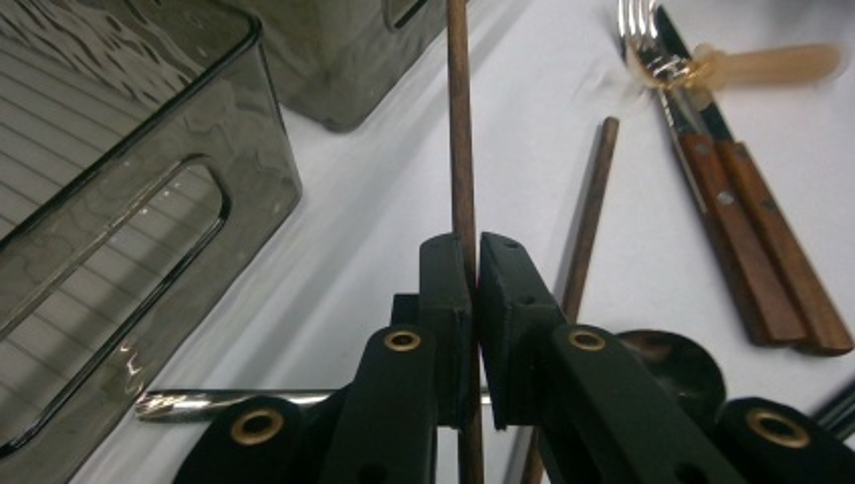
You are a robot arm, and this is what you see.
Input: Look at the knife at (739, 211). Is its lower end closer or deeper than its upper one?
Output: closer
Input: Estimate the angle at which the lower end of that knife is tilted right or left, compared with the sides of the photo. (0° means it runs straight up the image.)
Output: right by 26°
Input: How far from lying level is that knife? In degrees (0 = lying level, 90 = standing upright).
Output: 2°
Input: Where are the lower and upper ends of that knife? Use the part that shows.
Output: (810, 358) and (676, 81)
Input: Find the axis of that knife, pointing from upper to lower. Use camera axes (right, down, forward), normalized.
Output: x=0.04, y=0.86, z=-0.50
